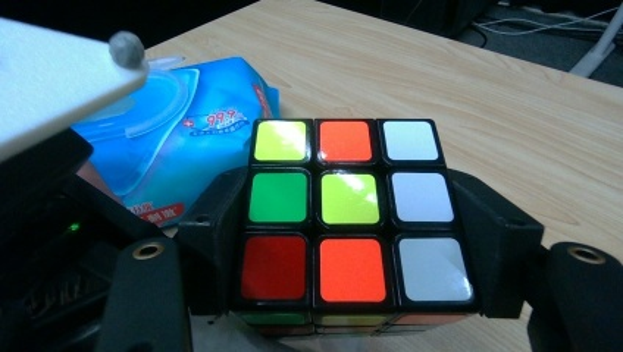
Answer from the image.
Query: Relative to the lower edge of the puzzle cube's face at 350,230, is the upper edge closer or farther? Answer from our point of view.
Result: farther
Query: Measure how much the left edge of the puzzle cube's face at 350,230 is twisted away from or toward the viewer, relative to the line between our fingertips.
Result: 2 degrees away
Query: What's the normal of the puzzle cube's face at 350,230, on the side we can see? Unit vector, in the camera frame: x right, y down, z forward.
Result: x=-0.02, y=-0.53, z=-0.84
